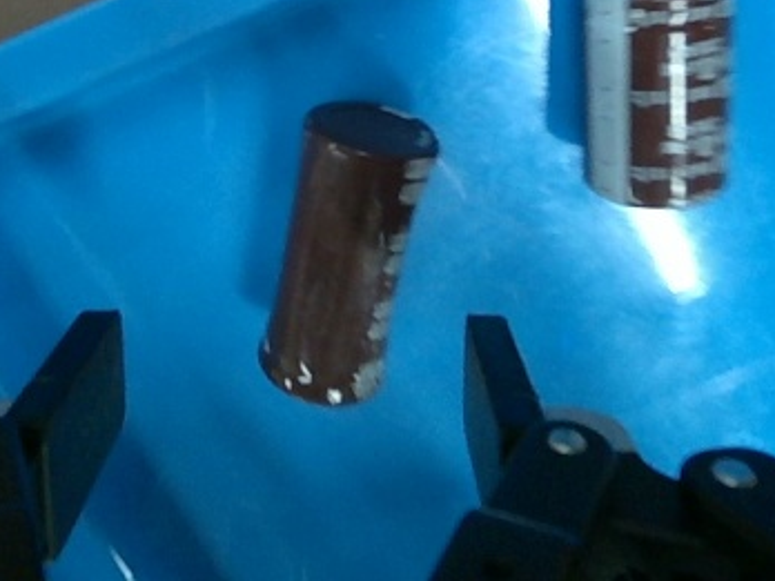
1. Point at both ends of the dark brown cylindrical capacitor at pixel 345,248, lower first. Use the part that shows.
309,400 and 379,105
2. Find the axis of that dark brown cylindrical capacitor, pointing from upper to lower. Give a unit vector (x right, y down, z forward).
[-0.22, 0.82, 0.52]
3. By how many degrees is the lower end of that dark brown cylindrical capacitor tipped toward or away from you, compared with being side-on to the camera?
away from me by 31 deg
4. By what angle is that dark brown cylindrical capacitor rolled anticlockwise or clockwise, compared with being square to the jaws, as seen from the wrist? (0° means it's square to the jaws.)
clockwise by 13 deg
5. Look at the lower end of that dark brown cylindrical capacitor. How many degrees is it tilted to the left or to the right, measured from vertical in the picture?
to the left by 13 deg
